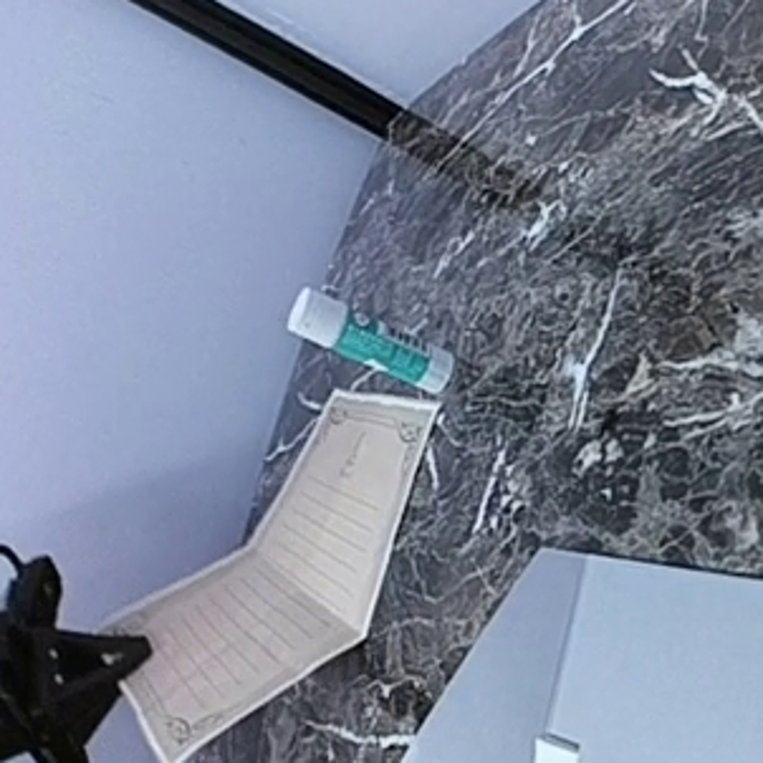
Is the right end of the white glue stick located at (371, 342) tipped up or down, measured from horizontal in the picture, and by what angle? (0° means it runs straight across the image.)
25° down
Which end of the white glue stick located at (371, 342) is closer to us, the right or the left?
left
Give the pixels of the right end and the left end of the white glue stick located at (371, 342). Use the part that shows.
(448, 379) and (294, 305)
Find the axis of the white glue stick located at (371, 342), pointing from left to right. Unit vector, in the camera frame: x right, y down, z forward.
[0.87, 0.38, 0.32]
